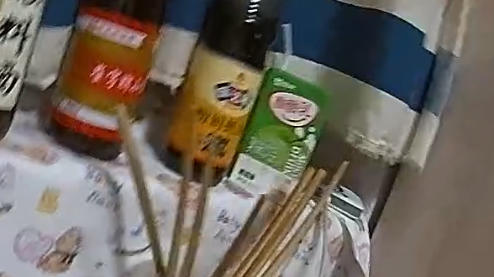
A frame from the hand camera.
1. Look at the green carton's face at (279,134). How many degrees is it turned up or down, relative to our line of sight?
7 degrees down.
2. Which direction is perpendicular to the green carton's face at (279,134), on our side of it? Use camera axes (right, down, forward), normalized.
[-0.03, 0.13, -0.99]
